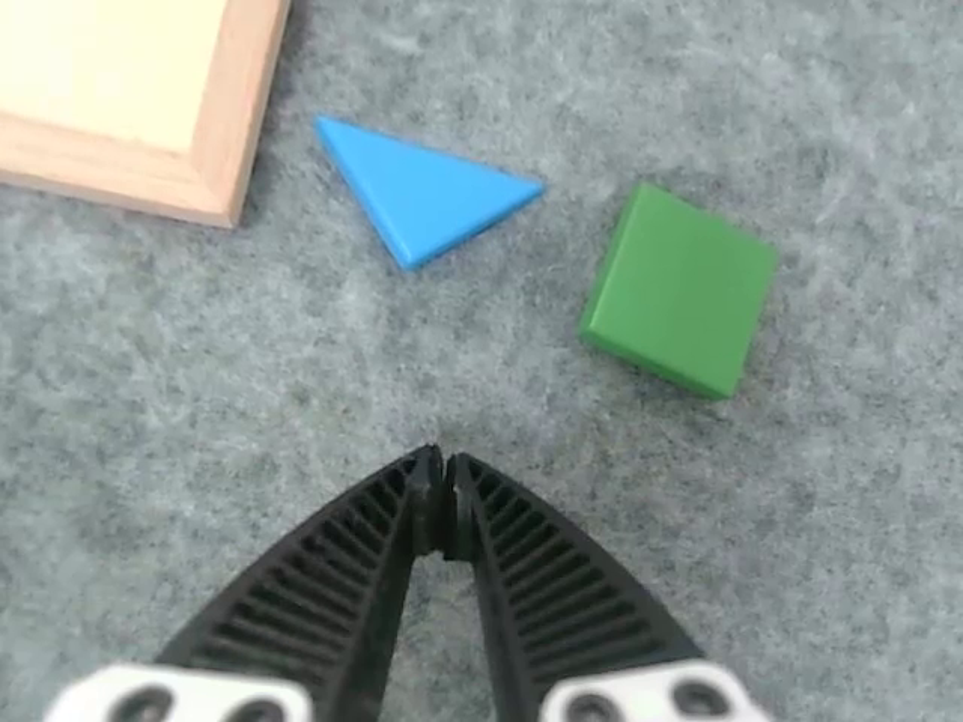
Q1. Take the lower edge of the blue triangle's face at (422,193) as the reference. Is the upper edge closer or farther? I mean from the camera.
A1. farther

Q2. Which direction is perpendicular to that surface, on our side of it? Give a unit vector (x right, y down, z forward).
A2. [0.20, -0.12, -0.97]

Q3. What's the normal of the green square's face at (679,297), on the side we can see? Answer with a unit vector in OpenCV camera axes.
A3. [0.19, -0.11, -0.98]

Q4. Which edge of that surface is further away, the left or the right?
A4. the right edge

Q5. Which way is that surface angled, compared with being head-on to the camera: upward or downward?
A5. upward

